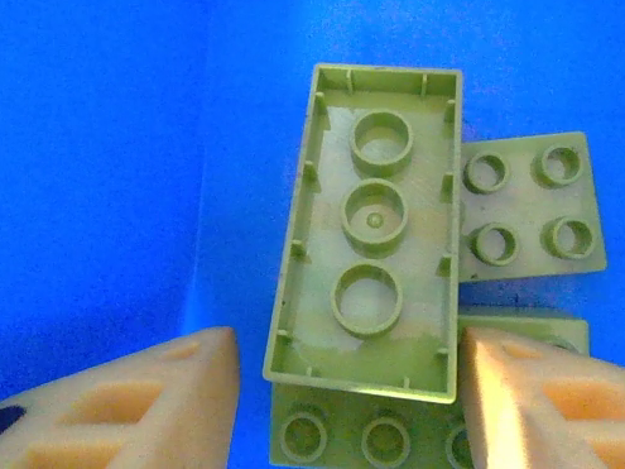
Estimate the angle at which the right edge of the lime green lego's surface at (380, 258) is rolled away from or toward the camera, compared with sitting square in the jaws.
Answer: 5 degrees toward
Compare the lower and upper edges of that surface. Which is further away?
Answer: Upper
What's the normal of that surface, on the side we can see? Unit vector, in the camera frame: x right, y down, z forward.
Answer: x=-0.16, y=-0.24, z=-0.96
